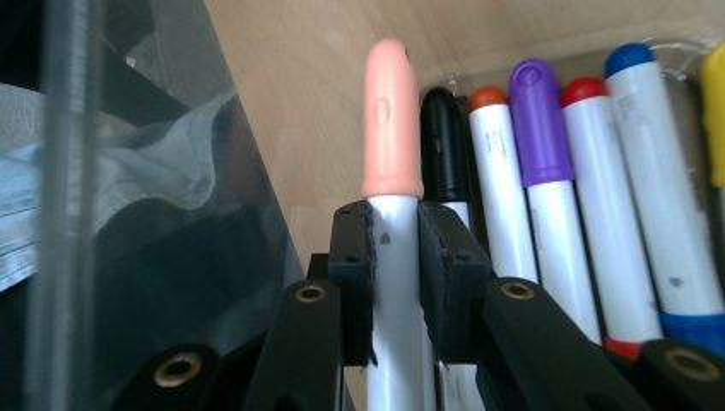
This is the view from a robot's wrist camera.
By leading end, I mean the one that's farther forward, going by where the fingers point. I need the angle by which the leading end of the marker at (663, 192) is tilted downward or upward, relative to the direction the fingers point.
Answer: 64 degrees up
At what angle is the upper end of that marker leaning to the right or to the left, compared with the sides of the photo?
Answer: 15 degrees left
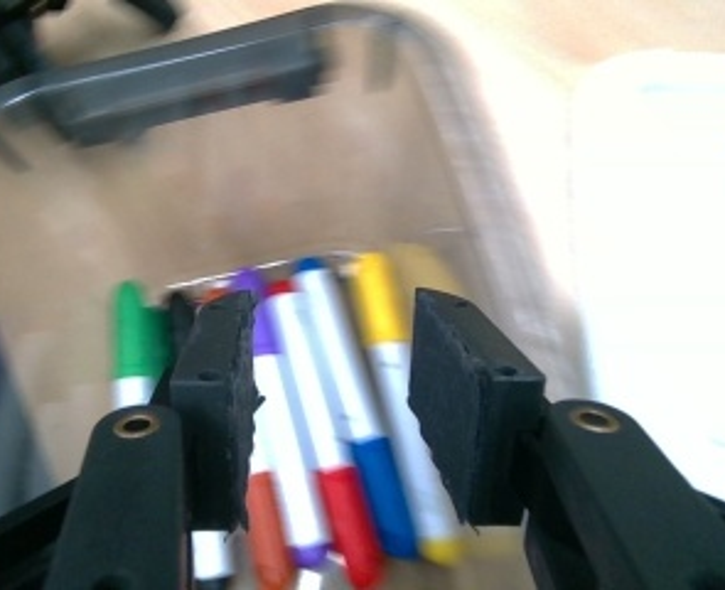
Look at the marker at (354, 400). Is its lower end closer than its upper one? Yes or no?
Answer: yes
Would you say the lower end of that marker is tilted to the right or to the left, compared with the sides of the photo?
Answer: right
